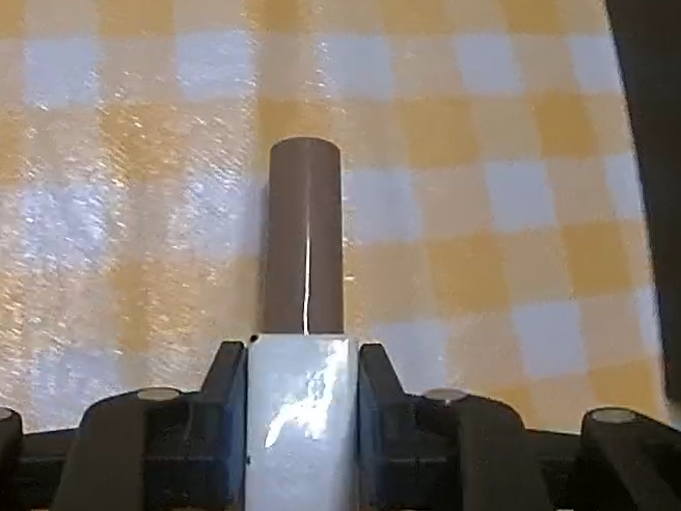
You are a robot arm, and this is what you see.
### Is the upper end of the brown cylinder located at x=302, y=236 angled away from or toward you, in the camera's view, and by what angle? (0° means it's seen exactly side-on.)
27 deg away from me

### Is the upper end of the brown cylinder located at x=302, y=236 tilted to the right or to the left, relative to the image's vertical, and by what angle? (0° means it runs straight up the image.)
2 deg to the right

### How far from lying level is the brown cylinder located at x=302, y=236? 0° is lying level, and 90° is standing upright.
13 deg

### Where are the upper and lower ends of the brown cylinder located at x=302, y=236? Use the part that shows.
x=305, y=137 and x=298, y=335

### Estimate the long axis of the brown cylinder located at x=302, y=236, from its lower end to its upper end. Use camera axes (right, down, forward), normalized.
[0.01, -0.91, 0.42]

